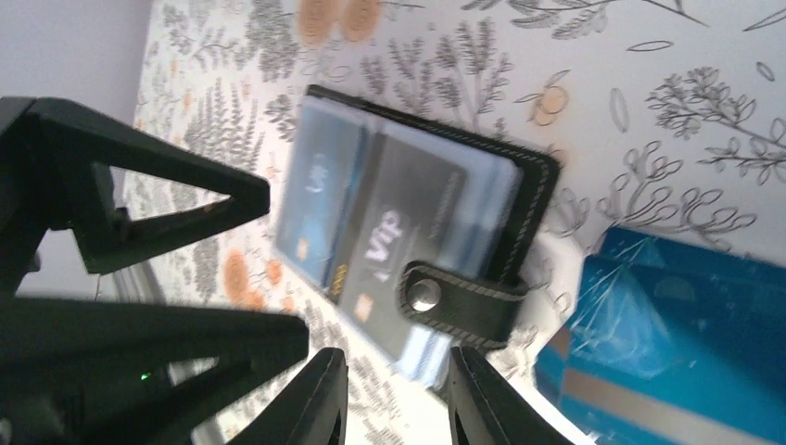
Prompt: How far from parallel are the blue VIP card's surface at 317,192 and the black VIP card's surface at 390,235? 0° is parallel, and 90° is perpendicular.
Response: 1°

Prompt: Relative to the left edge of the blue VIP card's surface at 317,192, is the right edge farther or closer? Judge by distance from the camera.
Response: closer

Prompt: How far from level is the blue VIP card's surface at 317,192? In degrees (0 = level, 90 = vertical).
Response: 3°

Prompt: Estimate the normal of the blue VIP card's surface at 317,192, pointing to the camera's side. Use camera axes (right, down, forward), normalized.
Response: (-0.70, 0.00, -0.71)

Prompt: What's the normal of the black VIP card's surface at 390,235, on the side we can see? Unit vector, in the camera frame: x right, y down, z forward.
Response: (-0.70, -0.02, -0.71)

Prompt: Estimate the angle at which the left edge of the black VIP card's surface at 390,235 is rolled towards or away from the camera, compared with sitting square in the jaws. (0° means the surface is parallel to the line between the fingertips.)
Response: away by 42°

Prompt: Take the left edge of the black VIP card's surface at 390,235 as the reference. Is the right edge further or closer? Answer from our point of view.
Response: closer

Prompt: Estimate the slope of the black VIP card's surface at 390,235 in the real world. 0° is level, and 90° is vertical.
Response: 2°

